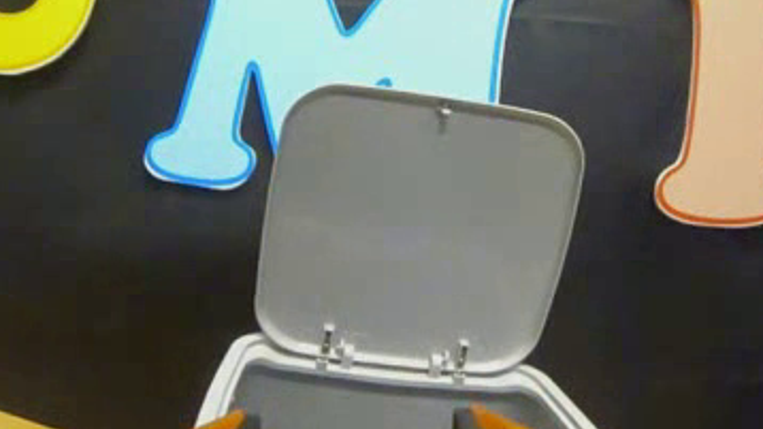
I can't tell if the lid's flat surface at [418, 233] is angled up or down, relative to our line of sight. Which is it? down
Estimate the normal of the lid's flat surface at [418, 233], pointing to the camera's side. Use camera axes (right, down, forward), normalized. (0.05, 0.30, -0.95)
